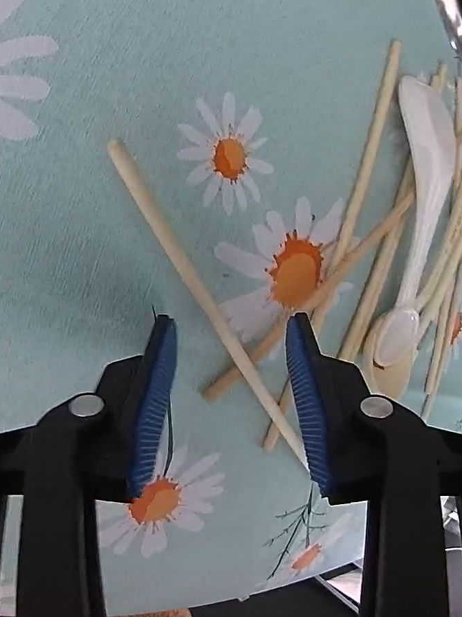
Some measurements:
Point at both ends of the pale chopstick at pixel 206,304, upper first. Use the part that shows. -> 112,140 and 309,463
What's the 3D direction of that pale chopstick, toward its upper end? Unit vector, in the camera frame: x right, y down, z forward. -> x=-0.45, y=-0.77, z=-0.46
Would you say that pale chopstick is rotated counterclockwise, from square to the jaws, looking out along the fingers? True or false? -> True.
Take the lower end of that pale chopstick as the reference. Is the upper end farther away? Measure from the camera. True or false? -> False.
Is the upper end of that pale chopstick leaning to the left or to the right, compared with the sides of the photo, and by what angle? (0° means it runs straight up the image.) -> Left by 31 deg.
